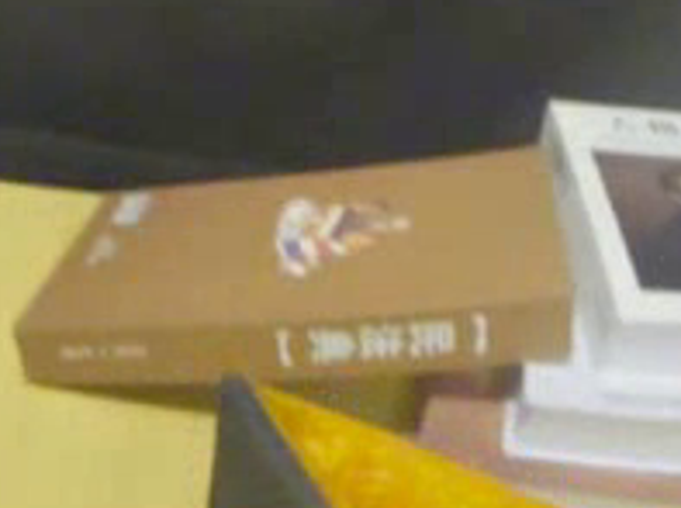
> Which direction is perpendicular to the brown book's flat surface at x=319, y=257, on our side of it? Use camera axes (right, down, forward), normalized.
(-0.15, -0.83, -0.54)
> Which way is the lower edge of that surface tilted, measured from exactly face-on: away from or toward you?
toward
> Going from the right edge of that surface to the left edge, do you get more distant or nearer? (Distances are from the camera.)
more distant
